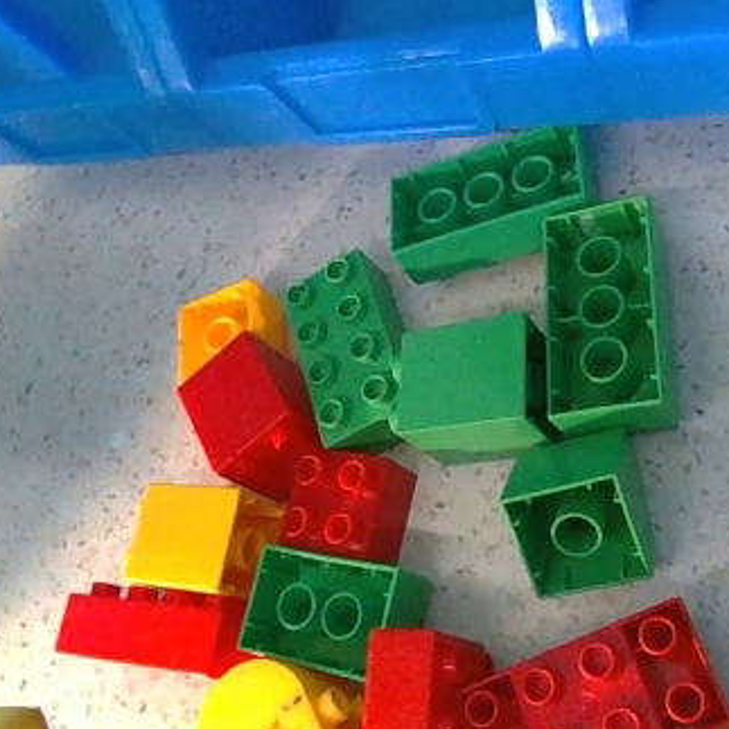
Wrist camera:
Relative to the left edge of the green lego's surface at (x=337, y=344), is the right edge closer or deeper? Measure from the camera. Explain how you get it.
Normal (right, down, forward): (-0.51, -0.37, -0.78)
Result: closer

